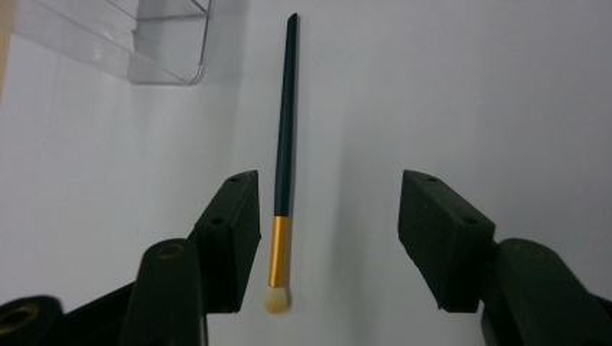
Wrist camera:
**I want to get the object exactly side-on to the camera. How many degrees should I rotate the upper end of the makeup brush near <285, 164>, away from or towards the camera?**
Turn it towards the camera by 6 deg.

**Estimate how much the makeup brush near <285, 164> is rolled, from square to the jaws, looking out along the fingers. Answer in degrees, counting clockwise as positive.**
3

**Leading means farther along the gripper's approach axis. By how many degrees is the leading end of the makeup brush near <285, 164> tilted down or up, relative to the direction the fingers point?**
Up by 68 deg.

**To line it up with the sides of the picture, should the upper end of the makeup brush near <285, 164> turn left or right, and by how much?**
Turn it left by 3 deg.

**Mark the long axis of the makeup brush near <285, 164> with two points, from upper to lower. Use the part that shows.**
<293, 13> and <276, 312>

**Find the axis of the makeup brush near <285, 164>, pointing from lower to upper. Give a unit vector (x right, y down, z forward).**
(0.05, -1.00, 0.06)

